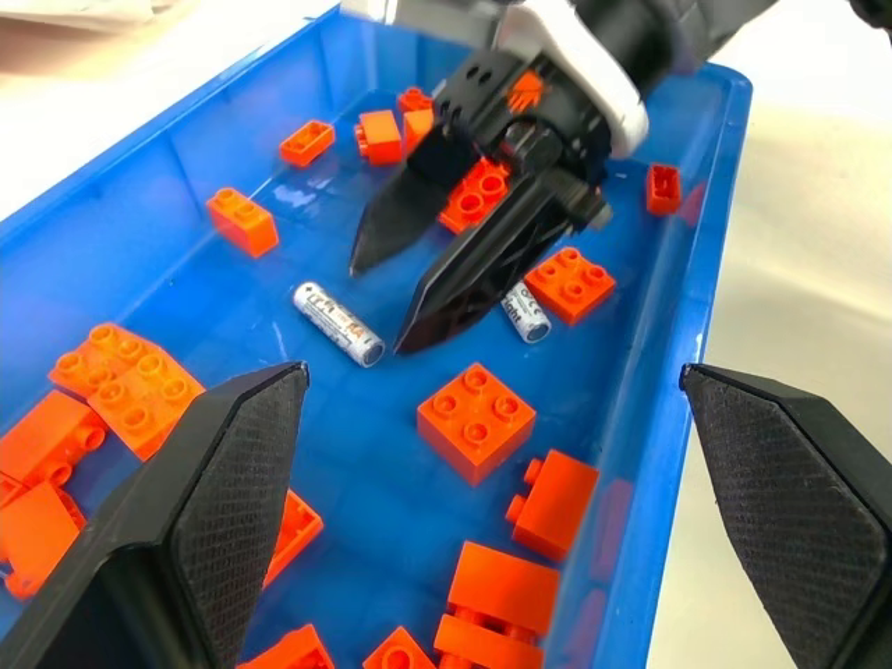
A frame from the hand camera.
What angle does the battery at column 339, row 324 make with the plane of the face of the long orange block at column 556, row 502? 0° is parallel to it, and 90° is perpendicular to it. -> 2 degrees
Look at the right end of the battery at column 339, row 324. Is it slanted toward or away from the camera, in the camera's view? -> Toward the camera
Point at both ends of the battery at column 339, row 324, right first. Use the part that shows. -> column 379, row 359 and column 297, row 287
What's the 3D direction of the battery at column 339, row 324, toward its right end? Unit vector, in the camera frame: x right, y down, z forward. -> [0.70, 0.54, -0.47]
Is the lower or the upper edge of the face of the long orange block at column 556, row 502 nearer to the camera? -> The lower edge
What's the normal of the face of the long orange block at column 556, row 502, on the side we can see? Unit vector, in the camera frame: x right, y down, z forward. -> [0.00, -0.63, -0.78]
